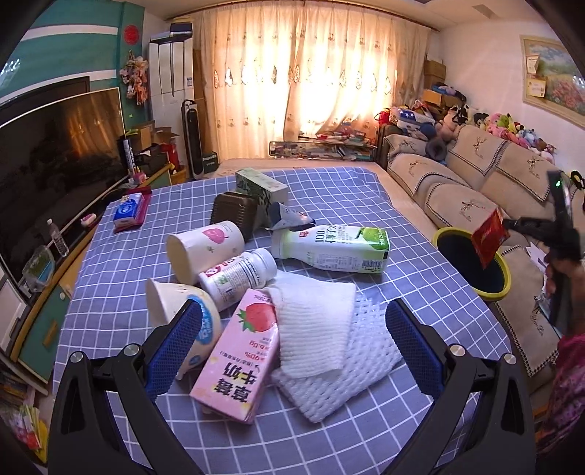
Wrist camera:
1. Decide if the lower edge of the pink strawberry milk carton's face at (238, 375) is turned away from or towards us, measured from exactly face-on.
Towards us.
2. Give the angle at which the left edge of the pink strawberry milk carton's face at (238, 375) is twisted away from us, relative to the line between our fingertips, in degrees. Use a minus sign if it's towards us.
0
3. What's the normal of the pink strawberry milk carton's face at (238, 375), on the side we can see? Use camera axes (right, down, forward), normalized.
x=0.01, y=-0.80, z=-0.59
